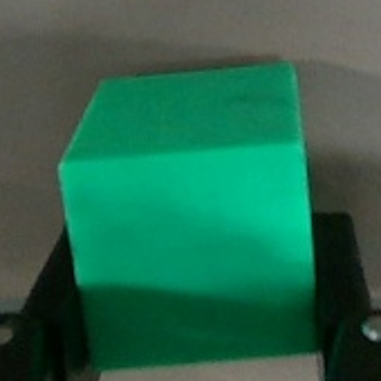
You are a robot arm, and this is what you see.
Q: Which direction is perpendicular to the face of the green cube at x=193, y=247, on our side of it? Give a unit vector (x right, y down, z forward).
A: x=-0.09, y=0.39, z=-0.92
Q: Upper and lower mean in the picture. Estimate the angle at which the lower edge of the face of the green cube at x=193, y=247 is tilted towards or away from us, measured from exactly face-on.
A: 26° away
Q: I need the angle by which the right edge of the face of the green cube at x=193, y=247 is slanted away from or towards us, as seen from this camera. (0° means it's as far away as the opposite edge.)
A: 5° towards
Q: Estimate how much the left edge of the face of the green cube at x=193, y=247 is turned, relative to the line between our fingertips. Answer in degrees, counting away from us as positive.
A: 1
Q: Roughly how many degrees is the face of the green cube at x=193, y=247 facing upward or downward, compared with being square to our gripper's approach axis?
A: 0°
